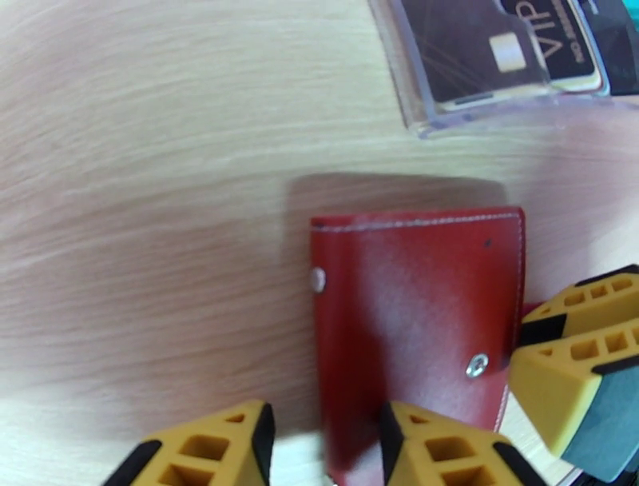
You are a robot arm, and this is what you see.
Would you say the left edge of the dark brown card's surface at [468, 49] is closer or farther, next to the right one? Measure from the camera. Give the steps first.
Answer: Normal (right, down, forward): x=-0.69, y=0.26, z=-0.67
Result: farther
